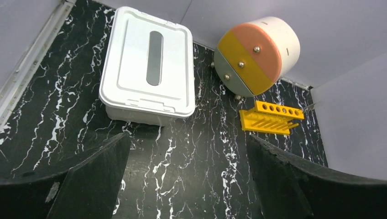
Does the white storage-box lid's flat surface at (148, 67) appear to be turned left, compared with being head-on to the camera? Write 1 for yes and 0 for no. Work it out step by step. Normal (right, down, forward): [0.44, -0.40, -0.81]
Result: 0
